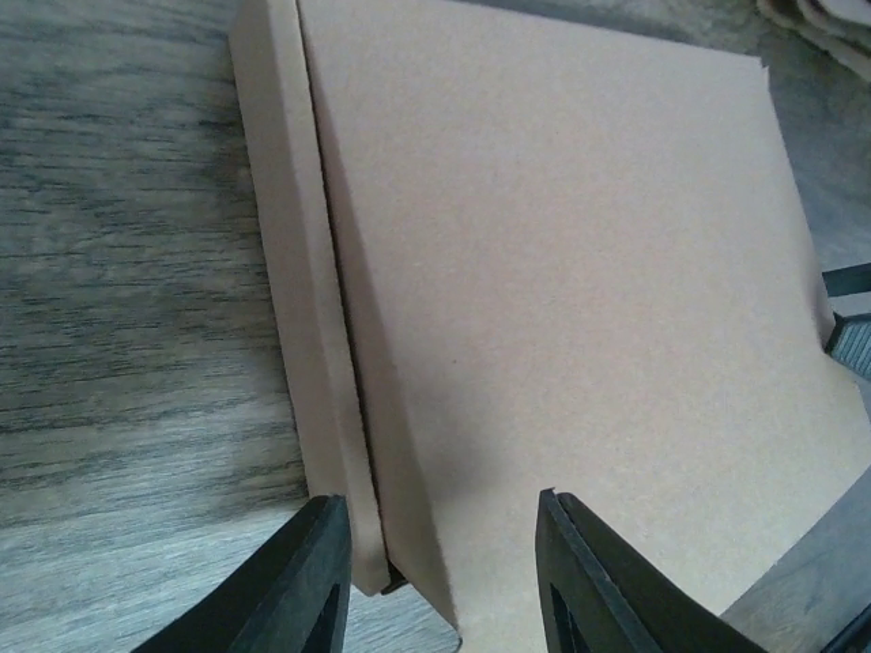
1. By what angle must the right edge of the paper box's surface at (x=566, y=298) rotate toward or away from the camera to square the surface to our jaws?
Turn it toward the camera by 32°
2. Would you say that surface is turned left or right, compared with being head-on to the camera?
Right
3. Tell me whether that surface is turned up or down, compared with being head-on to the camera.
Up
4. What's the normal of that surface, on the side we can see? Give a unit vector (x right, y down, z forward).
[0.51, -0.18, -0.84]
